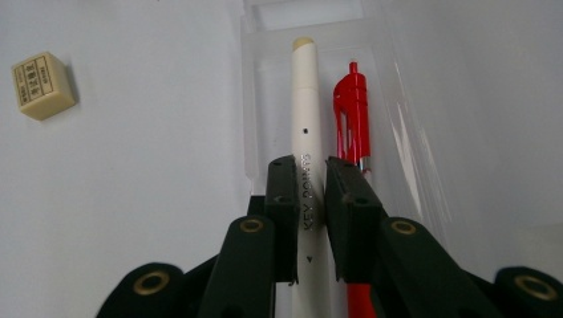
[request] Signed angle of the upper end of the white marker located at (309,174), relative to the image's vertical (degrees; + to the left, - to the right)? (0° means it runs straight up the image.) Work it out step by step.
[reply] Ends: upper (303,37); lower (314,317)
Result: 2
